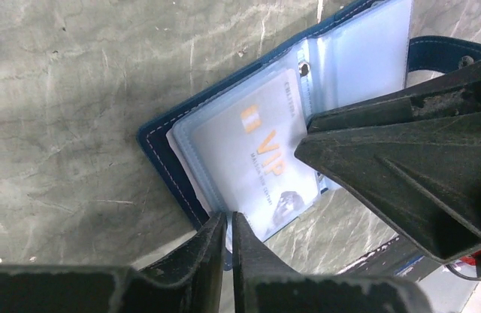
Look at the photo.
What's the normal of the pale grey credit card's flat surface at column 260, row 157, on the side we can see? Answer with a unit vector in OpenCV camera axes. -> [0.51, 0.28, -0.81]
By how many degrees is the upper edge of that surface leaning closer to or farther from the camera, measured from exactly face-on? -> Closer by 20 degrees.
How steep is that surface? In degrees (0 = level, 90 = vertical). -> 5 degrees.
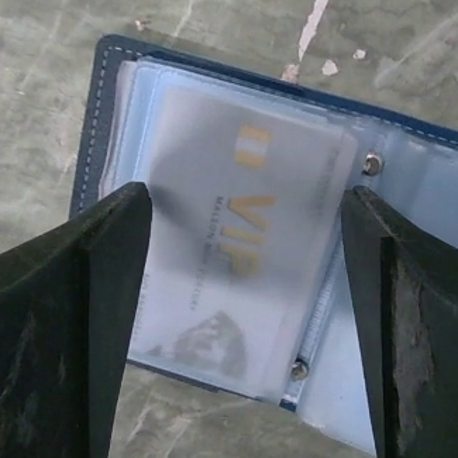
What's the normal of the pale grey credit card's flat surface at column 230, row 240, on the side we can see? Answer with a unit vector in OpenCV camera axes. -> [-0.20, 0.43, -0.88]
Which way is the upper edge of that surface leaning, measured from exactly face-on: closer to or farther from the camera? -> Closer.
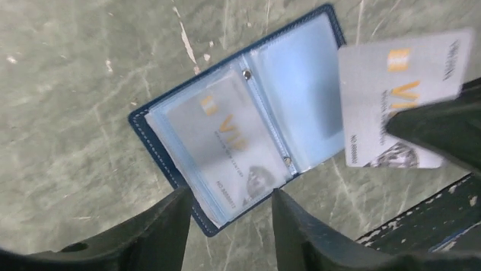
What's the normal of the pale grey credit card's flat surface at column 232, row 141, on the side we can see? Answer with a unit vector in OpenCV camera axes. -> [0.35, 0.17, -0.92]
